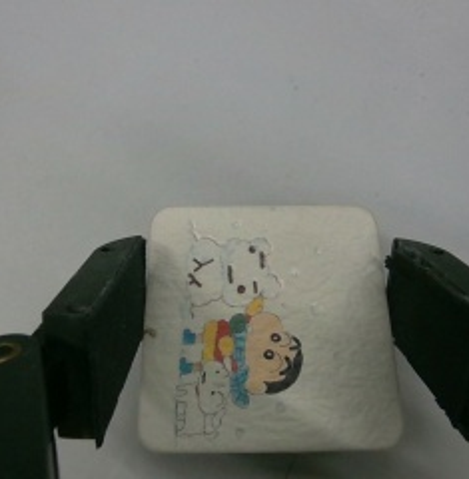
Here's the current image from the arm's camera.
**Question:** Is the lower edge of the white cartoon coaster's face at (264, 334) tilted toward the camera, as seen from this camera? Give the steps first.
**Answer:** Normal (right, down, forward): [-0.01, -0.35, -0.94]
Result: yes

